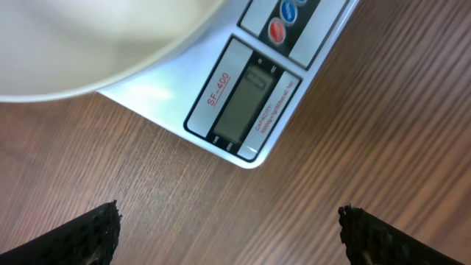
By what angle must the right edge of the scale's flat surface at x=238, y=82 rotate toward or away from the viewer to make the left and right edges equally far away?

turn it 7° toward the viewer

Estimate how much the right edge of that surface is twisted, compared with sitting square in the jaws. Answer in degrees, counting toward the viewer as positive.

-6

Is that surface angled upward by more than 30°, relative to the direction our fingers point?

no

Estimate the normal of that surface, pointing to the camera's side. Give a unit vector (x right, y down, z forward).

[0.11, 0.21, -0.97]

